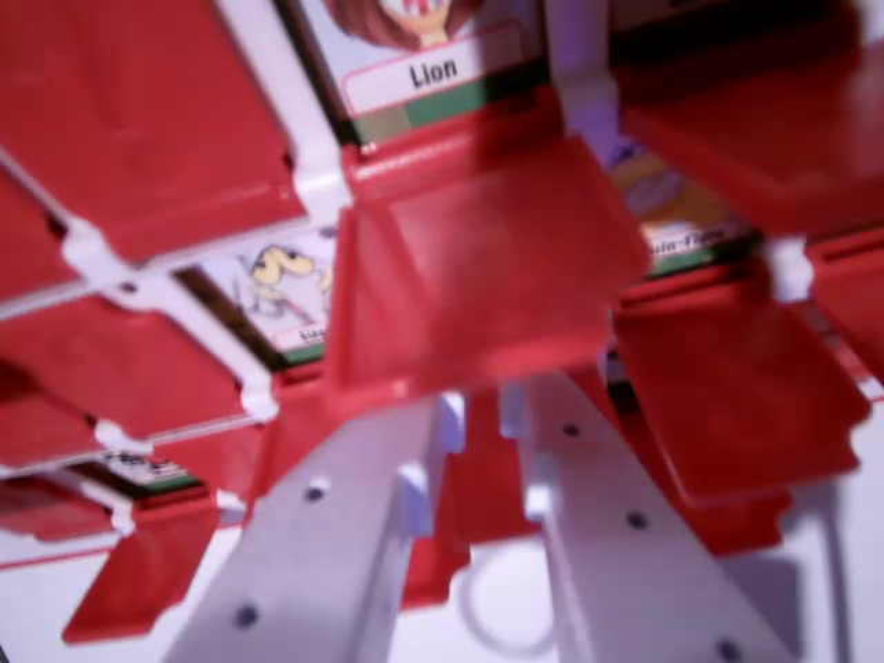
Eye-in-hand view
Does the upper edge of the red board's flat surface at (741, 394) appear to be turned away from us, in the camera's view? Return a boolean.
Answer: true
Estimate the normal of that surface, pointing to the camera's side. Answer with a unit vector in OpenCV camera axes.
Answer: (-0.25, -0.63, -0.74)
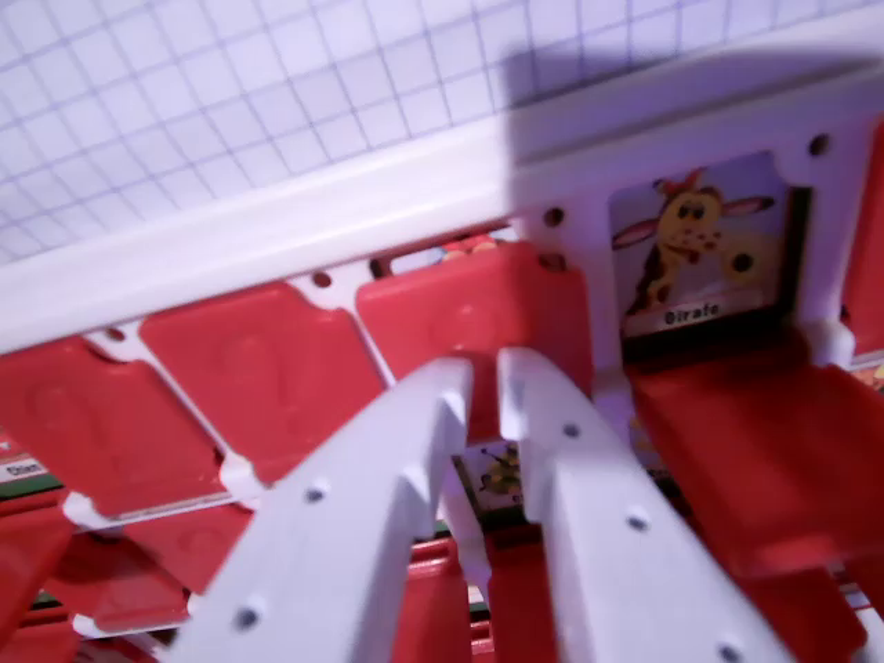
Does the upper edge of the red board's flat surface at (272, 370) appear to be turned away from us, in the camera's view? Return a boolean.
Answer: false
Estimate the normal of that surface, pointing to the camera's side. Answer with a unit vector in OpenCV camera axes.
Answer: (0.07, 0.57, -0.82)
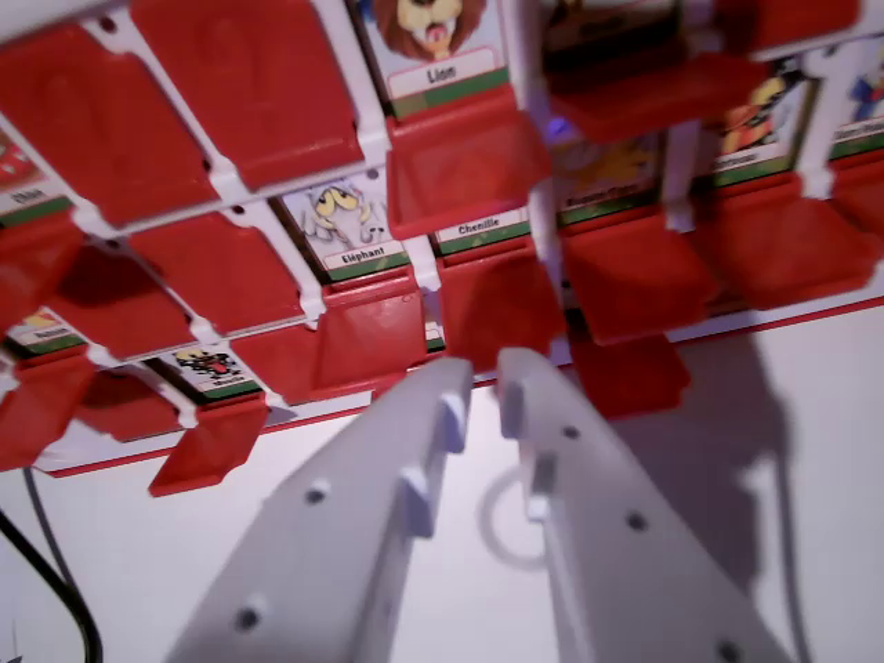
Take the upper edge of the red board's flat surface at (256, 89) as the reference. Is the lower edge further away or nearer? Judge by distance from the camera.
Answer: further away
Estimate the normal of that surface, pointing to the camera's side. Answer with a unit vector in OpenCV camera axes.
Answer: (0.14, 0.73, -0.66)
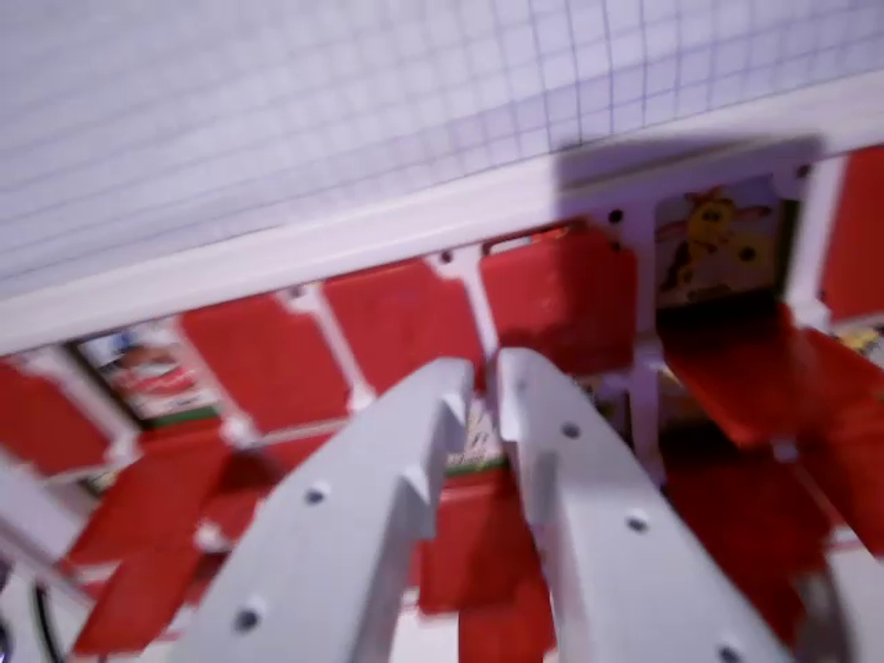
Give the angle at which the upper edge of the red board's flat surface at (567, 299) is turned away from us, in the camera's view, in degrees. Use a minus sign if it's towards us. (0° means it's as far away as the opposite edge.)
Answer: -36
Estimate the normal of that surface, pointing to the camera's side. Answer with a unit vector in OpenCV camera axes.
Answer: (-0.05, 0.63, -0.78)
